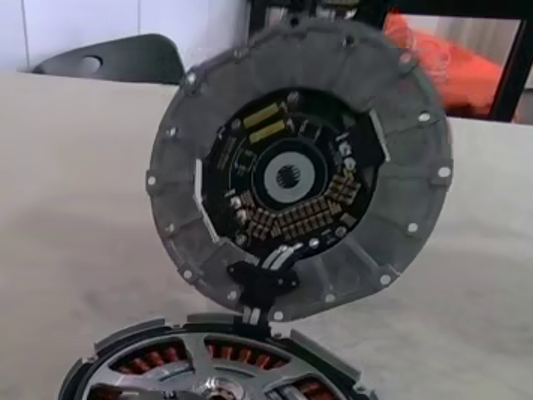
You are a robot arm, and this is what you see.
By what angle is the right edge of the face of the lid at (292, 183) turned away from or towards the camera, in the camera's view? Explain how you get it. Normal (right, down, forward): [-0.11, 0.03, -0.99]
Result: Towards by 4 degrees
